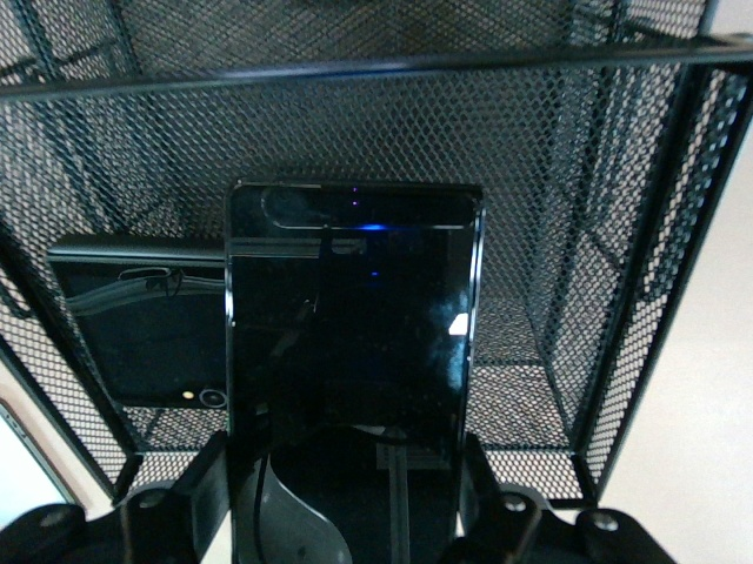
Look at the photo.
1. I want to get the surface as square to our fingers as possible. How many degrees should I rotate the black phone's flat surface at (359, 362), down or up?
Turn it 3° up.
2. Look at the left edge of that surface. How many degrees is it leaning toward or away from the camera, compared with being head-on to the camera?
3° away.
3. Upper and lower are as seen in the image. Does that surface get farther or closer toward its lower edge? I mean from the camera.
Farther.
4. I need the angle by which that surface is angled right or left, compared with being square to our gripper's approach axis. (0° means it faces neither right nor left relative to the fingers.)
1° left.
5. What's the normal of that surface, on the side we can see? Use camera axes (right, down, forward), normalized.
[-0.02, 0.16, -0.99]
